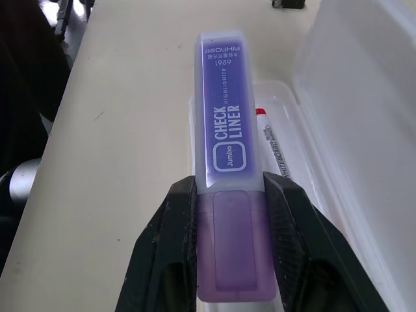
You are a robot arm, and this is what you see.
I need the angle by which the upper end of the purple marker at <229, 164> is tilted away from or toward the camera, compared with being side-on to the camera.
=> Away by 25 degrees
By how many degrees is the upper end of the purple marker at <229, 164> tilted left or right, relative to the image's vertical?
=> Left by 4 degrees
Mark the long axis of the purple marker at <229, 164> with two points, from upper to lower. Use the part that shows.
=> <221, 32> and <237, 301>
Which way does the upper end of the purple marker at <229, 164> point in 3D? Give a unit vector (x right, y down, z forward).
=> x=-0.03, y=-0.93, z=0.37
